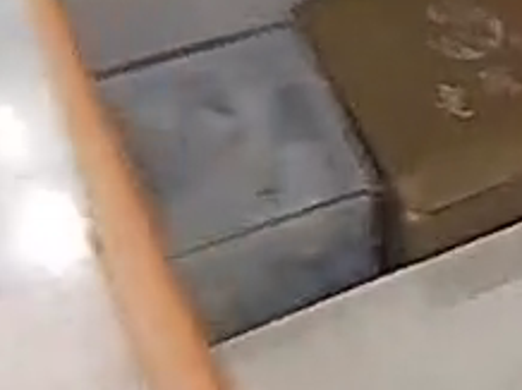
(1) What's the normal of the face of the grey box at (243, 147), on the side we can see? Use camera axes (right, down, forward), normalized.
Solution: (-0.08, -0.39, -0.92)
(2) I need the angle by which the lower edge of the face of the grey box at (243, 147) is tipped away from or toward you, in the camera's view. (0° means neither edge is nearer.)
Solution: 25° toward
